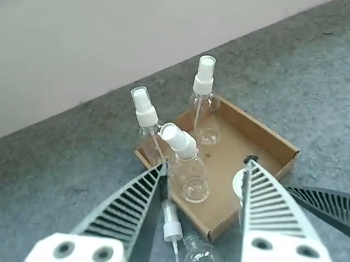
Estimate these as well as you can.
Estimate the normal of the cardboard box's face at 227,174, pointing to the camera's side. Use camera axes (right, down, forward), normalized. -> x=-0.16, y=-0.57, z=-0.81
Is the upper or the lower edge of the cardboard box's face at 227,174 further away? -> the upper edge
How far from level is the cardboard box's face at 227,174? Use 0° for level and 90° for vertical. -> 0°
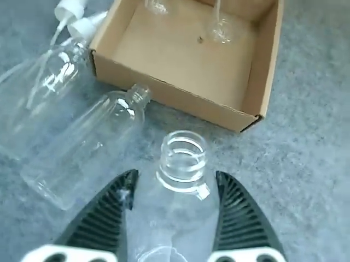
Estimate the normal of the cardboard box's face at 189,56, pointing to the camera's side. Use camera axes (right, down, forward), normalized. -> x=0.20, y=-0.33, z=-0.92
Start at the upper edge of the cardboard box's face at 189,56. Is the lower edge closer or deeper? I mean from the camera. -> closer
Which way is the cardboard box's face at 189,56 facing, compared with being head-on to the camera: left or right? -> right
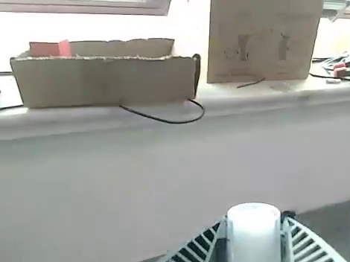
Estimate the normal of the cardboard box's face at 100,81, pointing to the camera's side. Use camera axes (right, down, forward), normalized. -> x=0.12, y=0.49, z=-0.86
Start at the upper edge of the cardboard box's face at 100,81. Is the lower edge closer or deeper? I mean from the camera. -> deeper
